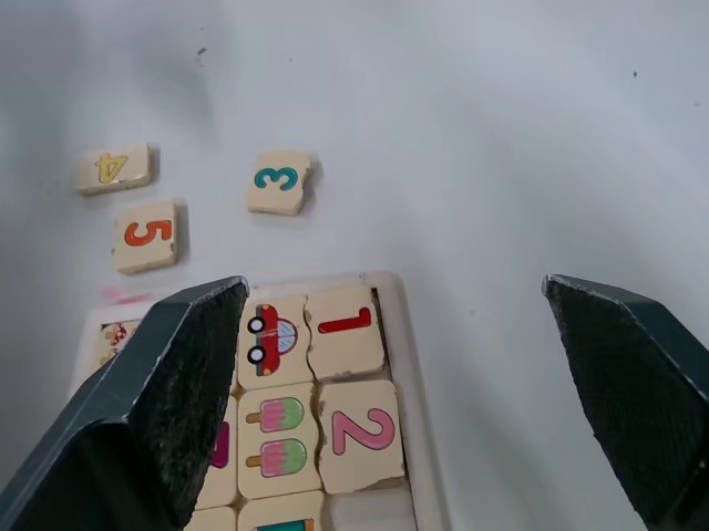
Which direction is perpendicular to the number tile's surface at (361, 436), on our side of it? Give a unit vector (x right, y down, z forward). [-0.01, -0.49, -0.87]
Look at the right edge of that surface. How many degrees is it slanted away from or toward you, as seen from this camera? 0°.
